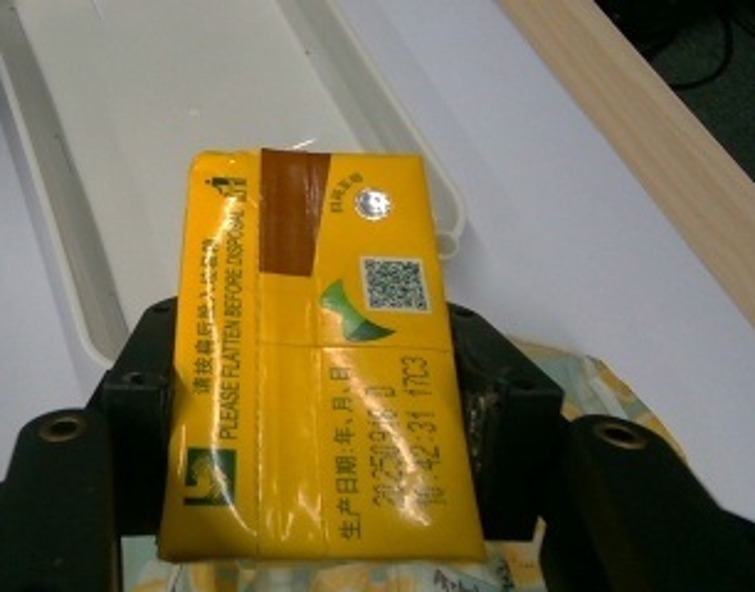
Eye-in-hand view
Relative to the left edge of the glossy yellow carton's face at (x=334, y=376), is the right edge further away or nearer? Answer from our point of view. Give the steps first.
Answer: Normal (right, down, forward): (0.21, -0.41, -0.89)
Result: Further away.
